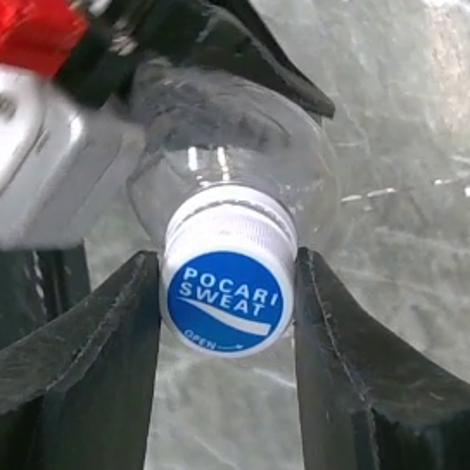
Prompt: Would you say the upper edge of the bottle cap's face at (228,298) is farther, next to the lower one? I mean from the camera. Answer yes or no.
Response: no

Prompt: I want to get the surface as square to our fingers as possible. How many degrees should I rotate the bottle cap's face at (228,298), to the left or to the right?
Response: turn it 1 deg right

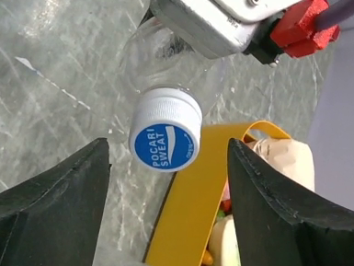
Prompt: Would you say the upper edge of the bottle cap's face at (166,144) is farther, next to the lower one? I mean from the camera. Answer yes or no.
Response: no

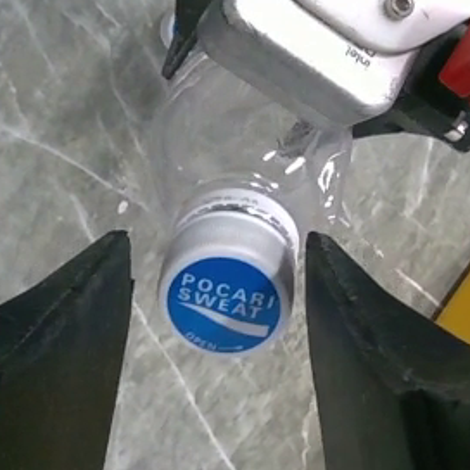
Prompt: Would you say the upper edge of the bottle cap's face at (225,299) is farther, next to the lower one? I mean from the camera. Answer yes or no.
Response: no

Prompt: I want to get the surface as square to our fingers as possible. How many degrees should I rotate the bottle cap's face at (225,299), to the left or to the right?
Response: 0 deg

